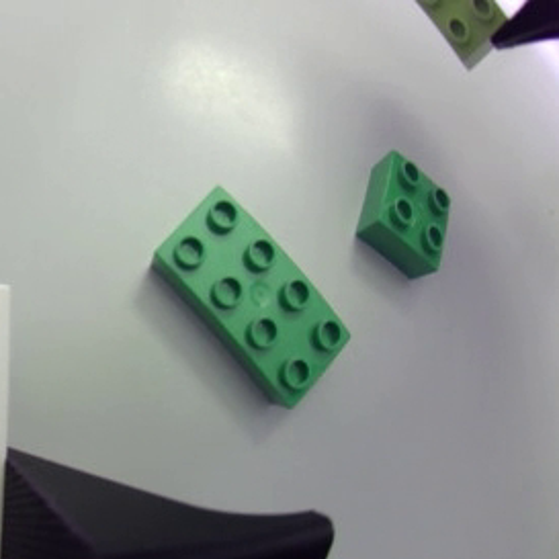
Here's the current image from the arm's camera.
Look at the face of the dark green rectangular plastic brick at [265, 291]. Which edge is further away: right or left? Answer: Right
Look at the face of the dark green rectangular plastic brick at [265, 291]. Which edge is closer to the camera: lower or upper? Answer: Lower
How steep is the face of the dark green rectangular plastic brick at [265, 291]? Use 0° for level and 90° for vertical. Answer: 1°
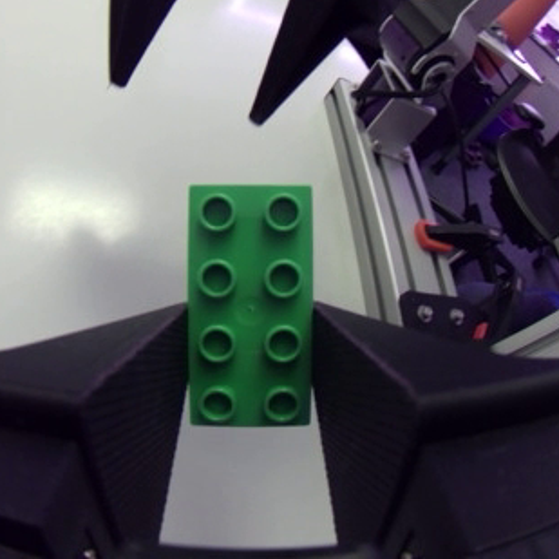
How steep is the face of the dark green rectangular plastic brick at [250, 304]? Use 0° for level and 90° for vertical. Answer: 36°
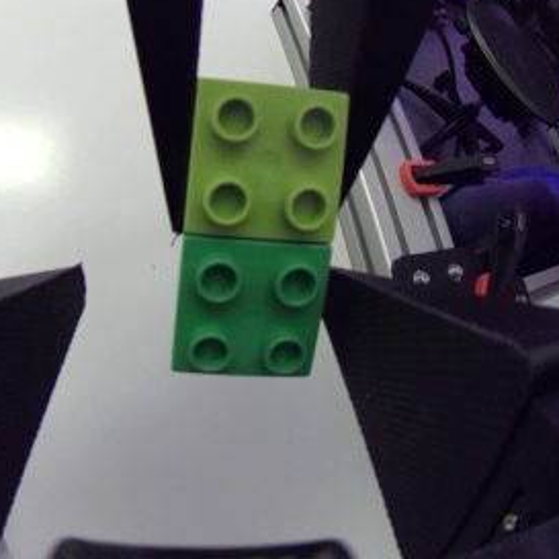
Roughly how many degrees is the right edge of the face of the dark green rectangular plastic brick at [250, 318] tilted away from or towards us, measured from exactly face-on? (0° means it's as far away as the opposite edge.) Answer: Away by 10°
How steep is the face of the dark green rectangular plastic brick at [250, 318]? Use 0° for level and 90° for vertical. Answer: 36°
